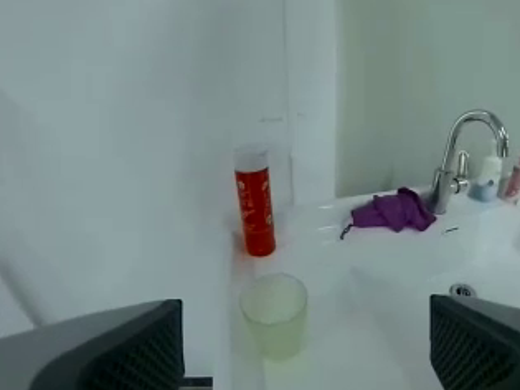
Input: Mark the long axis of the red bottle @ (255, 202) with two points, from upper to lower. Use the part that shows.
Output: (251, 147) and (260, 257)
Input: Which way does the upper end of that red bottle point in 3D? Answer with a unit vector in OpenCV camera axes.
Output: (-0.06, -0.89, -0.44)
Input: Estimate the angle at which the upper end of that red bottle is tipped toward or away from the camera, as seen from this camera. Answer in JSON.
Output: {"direction": "toward", "degrees": 29}
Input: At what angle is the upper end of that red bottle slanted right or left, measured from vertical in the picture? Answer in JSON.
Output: {"direction": "left", "degrees": 5}
